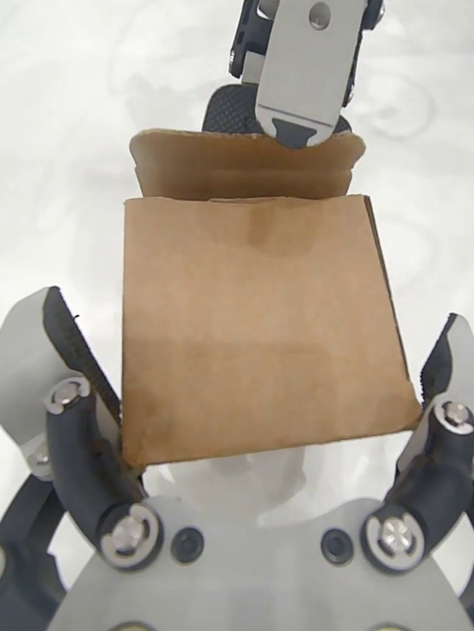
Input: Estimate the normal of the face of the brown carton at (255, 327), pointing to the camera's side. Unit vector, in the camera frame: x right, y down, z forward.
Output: x=0.03, y=-0.33, z=-0.94
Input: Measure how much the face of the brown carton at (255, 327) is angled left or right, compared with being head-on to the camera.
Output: right by 4 degrees
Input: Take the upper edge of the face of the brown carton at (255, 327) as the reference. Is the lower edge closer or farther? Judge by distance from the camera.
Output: closer
